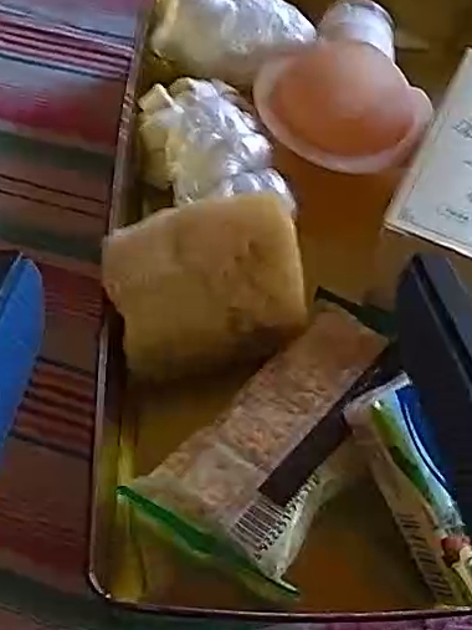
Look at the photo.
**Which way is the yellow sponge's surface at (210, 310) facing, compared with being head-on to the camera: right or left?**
Right

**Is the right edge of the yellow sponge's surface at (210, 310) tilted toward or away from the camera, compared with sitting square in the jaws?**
Away from the camera

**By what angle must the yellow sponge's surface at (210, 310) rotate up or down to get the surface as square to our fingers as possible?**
Turn it up by 17°

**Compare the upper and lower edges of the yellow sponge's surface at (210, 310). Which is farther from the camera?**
The lower edge

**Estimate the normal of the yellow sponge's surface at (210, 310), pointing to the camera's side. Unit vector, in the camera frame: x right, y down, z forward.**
(0.25, 0.76, -0.60)

